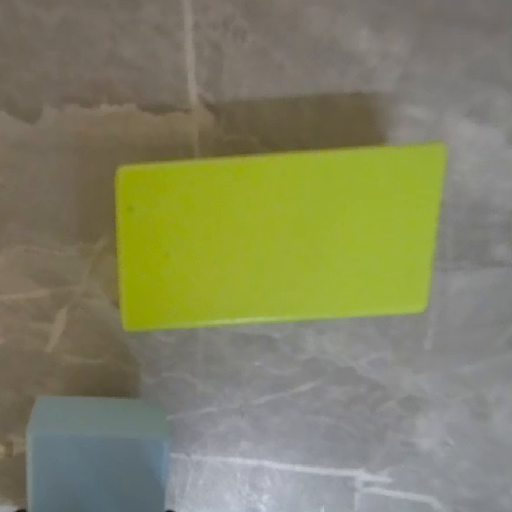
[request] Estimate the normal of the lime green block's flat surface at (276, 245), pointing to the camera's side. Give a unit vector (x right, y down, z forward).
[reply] x=0.37, y=0.11, z=-0.92
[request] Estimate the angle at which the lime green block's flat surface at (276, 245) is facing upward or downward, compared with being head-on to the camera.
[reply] down by 6 degrees
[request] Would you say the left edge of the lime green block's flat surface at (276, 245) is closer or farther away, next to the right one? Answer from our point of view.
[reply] closer
